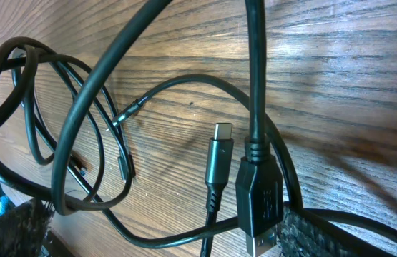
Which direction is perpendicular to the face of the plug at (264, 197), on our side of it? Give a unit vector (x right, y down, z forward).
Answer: [0.43, 0.13, -0.89]
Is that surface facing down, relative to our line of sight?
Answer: yes
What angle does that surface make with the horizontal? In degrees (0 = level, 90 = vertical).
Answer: 60 degrees
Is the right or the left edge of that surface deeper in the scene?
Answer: the right edge
